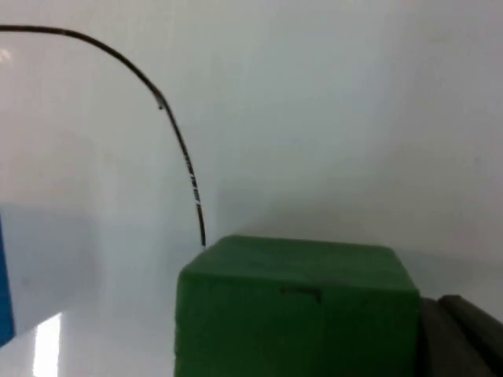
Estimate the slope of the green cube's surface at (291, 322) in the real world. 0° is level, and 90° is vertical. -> 3°
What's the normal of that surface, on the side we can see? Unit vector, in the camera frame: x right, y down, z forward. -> (-0.16, 0.01, -0.99)
